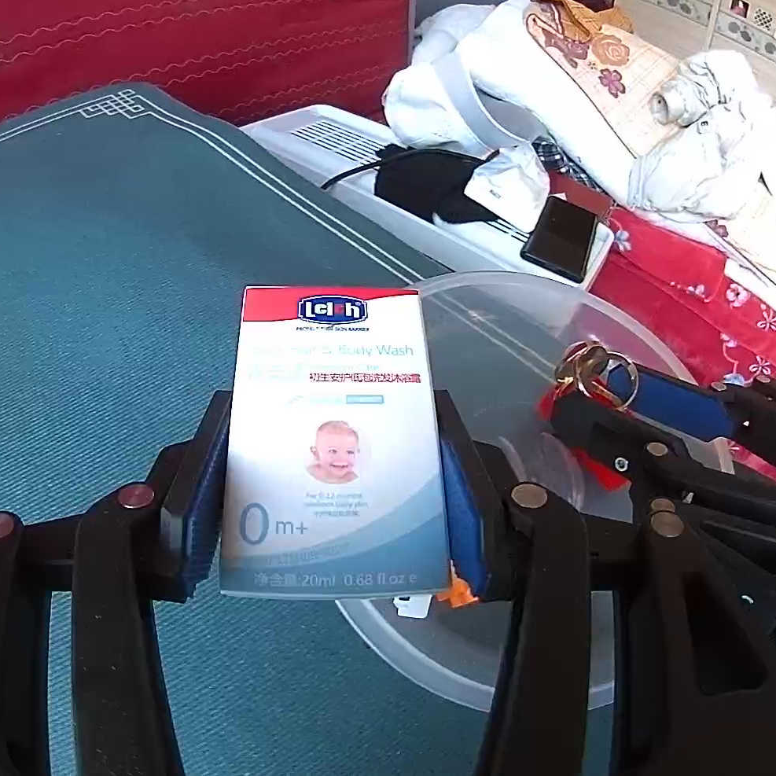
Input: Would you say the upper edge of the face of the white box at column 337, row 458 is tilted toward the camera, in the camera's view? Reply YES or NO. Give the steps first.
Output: Normal (right, down, forward): x=0.16, y=-0.40, z=-0.90
Result: NO
